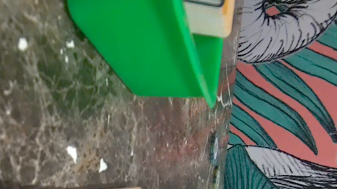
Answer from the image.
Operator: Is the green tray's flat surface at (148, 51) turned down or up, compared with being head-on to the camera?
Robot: down
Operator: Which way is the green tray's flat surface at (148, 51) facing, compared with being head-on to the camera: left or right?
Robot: left
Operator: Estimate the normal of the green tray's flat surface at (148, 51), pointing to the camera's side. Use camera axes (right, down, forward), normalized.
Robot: [-0.23, 0.92, -0.32]
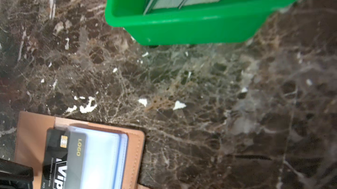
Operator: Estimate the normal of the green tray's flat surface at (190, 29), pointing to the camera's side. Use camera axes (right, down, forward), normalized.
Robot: [-0.16, 0.98, -0.08]
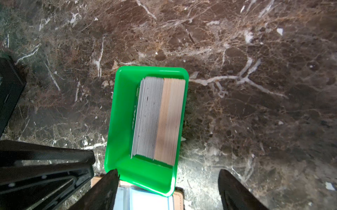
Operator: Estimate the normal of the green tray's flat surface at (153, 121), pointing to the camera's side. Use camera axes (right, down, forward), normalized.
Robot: [-0.31, -0.08, -0.95]
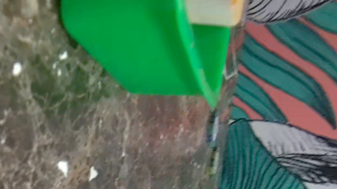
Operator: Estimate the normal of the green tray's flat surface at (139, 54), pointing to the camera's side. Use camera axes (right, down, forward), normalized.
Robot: [-0.25, 0.94, -0.24]
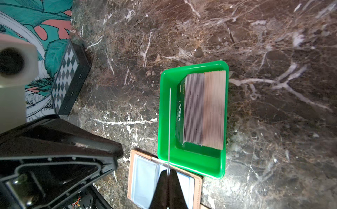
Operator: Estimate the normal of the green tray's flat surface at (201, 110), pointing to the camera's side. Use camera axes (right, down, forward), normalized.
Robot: [-0.53, -0.07, -0.85]
